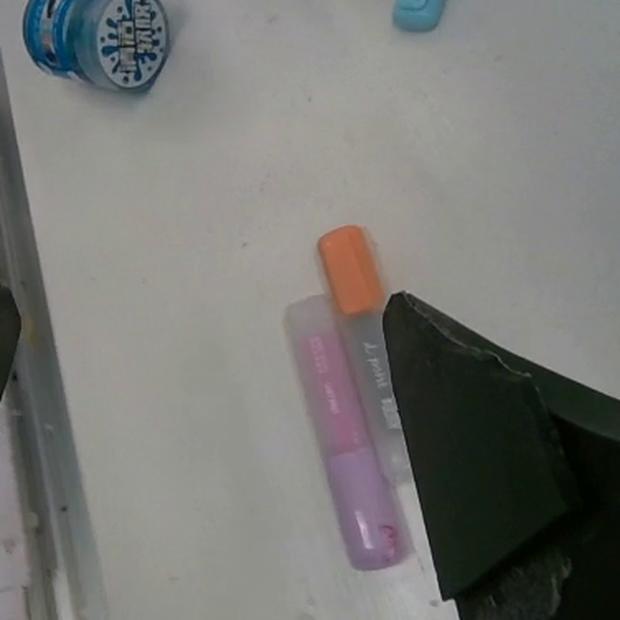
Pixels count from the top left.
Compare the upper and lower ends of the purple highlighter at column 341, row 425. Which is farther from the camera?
upper
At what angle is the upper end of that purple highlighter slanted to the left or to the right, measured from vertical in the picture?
16° left
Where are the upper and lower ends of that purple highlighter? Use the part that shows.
column 304, row 299 and column 383, row 568
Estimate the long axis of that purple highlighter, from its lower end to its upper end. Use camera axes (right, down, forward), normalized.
(-0.26, -0.89, 0.37)
